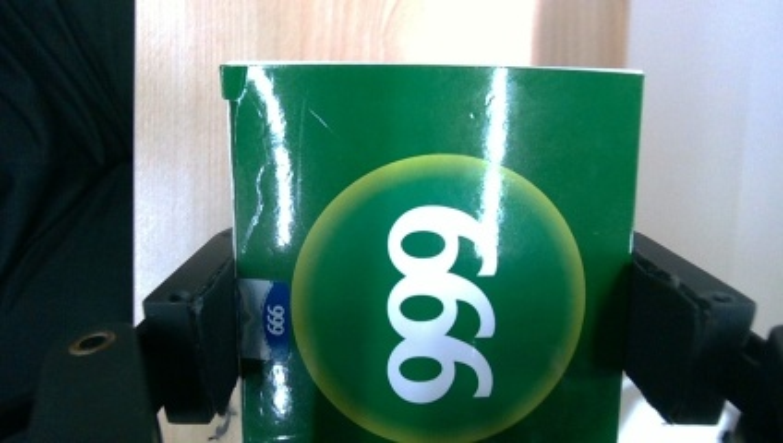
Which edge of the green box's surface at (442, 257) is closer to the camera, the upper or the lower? upper
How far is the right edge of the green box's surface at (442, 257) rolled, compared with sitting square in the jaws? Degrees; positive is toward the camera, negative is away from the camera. -1
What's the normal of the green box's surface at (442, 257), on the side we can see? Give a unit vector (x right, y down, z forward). (0.03, 0.13, -0.99)
